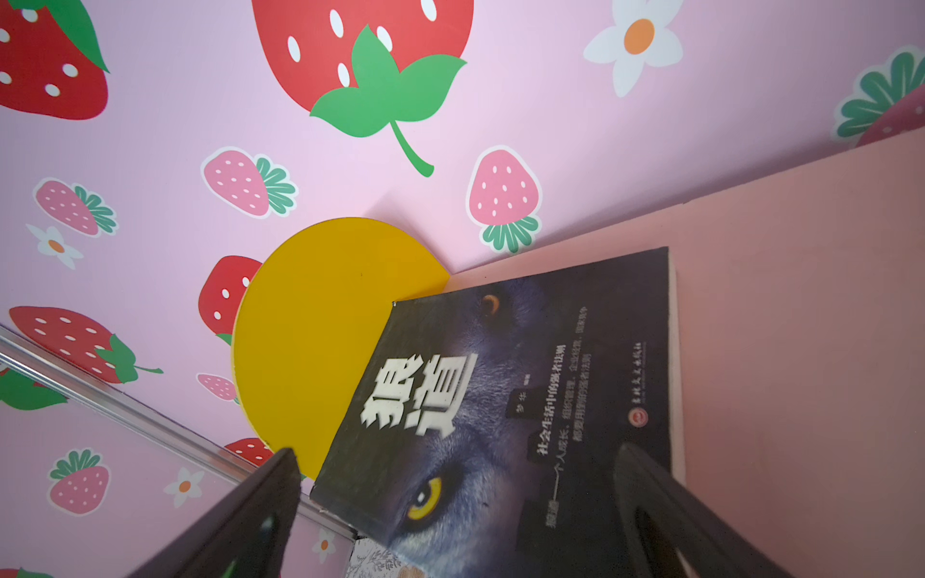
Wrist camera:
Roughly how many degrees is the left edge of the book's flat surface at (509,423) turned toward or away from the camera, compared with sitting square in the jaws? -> away by 38°
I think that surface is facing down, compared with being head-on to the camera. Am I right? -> no
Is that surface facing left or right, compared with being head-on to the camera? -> left
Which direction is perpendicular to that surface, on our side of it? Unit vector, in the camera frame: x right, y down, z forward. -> [-0.61, -0.62, -0.50]
